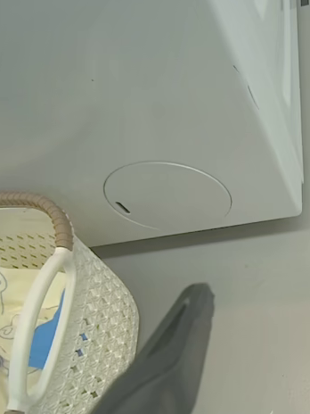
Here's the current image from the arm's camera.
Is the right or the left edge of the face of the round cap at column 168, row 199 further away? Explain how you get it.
Normal (right, down, forward): (-0.13, 0.85, -0.51)
Result: The left edge.

